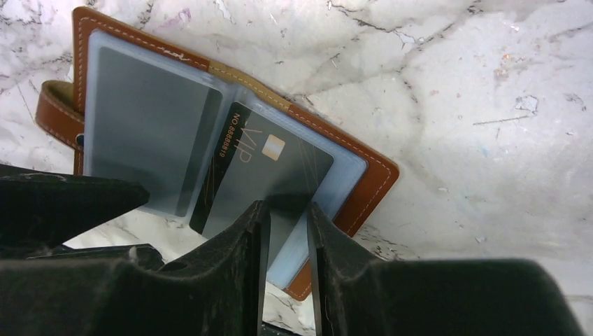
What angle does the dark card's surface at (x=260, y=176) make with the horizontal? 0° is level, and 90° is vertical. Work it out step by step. Normal (right, down, forward): [-0.31, 0.36, -0.88]
Up: [-0.38, 0.38, -0.84]
Result: 5°
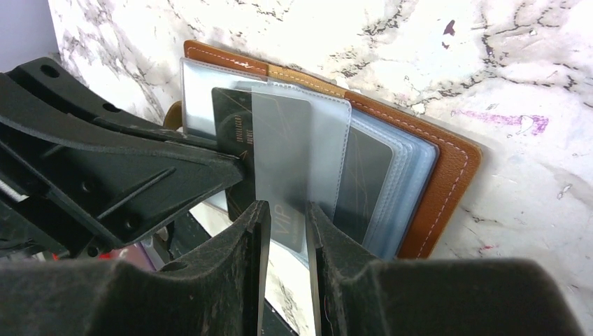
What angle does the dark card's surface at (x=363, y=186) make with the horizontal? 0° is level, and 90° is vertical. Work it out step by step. Normal (right, down, forward): [-0.69, 0.27, -0.67]
Up: [-0.68, 0.29, -0.67]
Result: 1°
